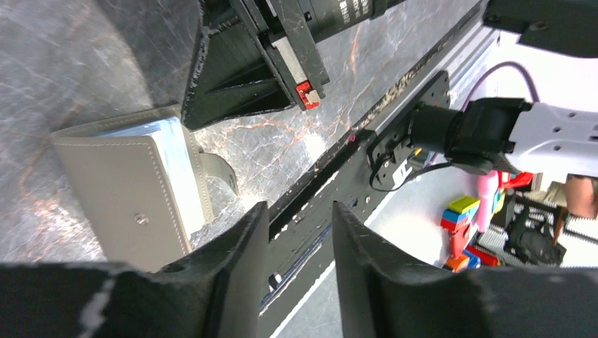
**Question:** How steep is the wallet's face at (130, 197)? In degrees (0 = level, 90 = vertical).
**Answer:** 56°

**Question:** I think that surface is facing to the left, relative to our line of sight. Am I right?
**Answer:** Yep

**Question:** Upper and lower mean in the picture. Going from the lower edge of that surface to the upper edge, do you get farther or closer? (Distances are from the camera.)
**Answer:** Closer

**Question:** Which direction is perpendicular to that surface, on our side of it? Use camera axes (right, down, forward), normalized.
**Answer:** (-0.26, 0.44, -0.86)

